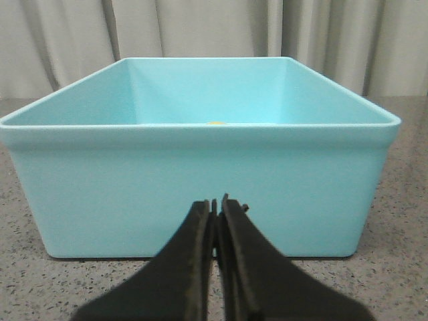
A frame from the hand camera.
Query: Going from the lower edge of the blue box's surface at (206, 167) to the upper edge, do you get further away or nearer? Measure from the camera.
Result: nearer
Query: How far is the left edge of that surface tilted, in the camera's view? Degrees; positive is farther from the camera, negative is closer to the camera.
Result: 1
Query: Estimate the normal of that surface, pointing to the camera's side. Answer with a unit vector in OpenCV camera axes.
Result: [0.00, 0.50, -0.87]
